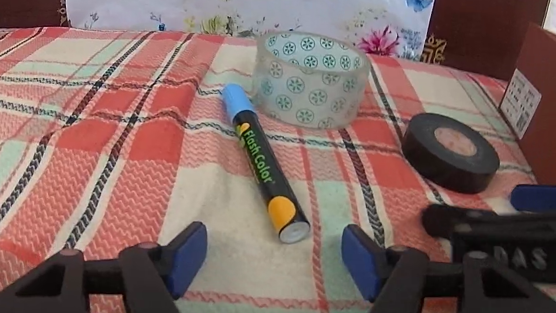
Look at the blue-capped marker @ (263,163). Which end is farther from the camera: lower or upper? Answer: Upper.
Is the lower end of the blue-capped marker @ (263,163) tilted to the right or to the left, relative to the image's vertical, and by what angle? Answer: 24 degrees right.
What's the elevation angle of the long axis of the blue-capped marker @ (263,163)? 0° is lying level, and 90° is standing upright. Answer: 0 degrees.
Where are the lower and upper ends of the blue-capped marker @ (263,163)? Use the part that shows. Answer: (298,241) and (228,84)
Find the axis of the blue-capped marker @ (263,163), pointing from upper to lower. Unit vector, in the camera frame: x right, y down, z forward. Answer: (0.31, 0.61, -0.73)
